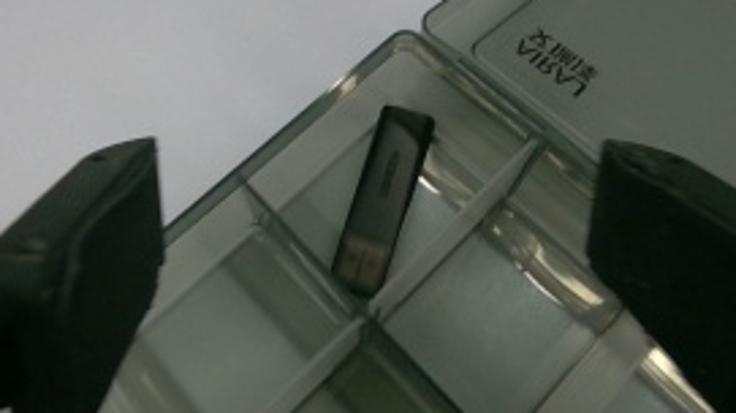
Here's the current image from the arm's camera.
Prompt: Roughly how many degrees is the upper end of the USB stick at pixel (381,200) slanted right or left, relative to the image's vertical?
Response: right by 18 degrees

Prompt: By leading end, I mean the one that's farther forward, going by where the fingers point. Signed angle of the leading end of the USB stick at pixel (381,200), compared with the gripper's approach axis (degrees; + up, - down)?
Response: 52

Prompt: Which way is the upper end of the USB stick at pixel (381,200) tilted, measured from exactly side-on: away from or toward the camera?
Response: away

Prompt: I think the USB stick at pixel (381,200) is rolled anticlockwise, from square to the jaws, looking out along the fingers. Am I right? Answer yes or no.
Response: no

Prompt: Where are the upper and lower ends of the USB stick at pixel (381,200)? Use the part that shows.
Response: (410,110) and (352,292)

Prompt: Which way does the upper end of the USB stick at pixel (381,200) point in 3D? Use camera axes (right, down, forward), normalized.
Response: x=0.31, y=-0.92, z=0.25

